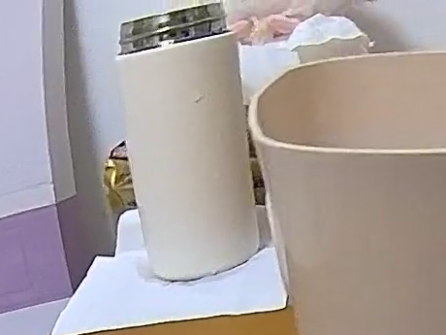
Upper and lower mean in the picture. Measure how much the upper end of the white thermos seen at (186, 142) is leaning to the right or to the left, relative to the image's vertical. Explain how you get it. Ends: upper (171, 10); lower (207, 276)
Result: 8 degrees left
